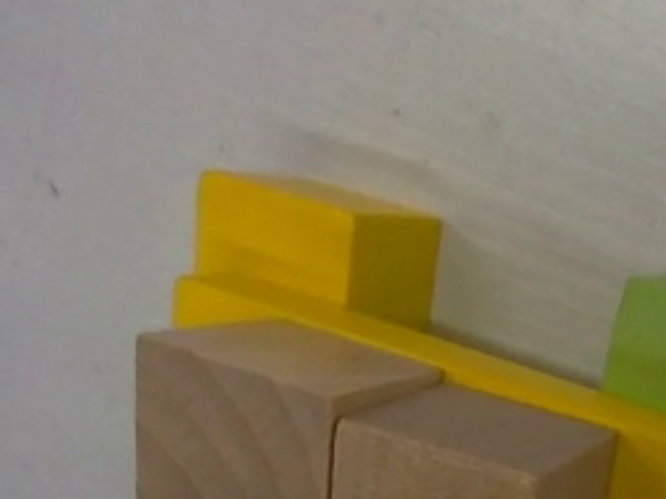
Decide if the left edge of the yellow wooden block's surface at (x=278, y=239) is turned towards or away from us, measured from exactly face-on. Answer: away
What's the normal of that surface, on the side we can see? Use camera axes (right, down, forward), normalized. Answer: (-0.53, 0.02, -0.85)
